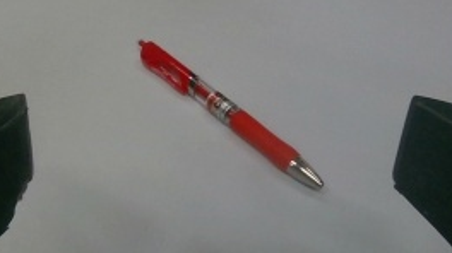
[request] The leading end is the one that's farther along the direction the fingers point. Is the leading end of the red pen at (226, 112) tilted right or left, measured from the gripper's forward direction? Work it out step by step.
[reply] Ends: left (136, 45); right (323, 184)
Axis, right to left (right, down, forward): x=-0.69, y=-0.54, z=0.48
Fingers: x=-0.13, y=-0.40, z=0.91
Result: left
